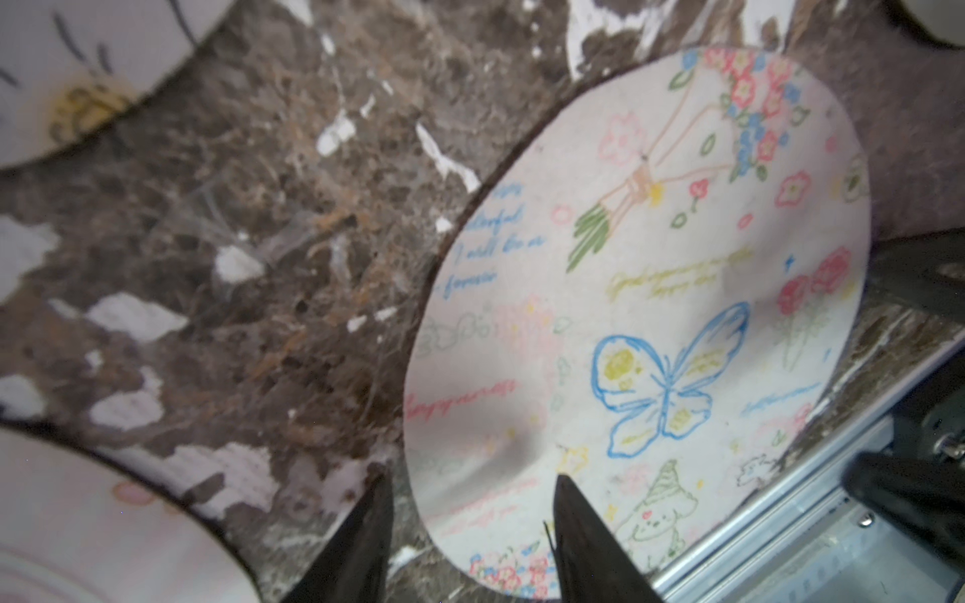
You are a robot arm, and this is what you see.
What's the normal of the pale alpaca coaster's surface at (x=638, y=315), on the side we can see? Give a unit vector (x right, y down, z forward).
(0.29, 0.35, -0.89)
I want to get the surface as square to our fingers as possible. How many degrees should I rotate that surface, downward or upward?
turn it downward by 5°
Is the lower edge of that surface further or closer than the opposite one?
further
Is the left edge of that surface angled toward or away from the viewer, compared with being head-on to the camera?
toward the viewer
